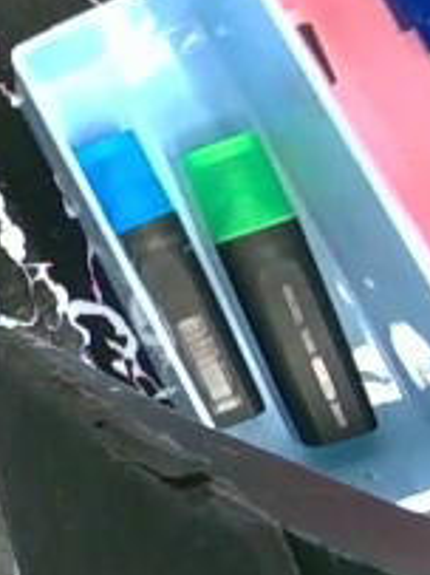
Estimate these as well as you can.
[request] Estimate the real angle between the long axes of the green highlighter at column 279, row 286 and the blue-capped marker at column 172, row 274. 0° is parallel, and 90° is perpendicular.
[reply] 4 degrees.
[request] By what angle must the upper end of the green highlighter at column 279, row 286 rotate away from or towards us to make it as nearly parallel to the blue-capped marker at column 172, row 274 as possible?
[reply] Turn it 2 degrees towards us.
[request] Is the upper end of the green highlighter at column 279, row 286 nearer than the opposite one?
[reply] Yep.
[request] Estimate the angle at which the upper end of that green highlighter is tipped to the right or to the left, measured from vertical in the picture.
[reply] 23 degrees left.
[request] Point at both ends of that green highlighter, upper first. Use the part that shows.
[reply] column 216, row 143 and column 345, row 440
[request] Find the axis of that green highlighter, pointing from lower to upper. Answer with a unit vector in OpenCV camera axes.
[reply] (-0.35, -0.93, -0.13)
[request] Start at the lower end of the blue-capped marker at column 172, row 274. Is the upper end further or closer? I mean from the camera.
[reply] Closer.
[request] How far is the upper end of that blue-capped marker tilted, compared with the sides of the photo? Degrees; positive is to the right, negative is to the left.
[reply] -26
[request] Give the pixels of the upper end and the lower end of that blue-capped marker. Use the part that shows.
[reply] column 104, row 136 and column 244, row 420
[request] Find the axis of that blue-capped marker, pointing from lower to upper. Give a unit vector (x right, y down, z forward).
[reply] (-0.40, -0.90, -0.17)
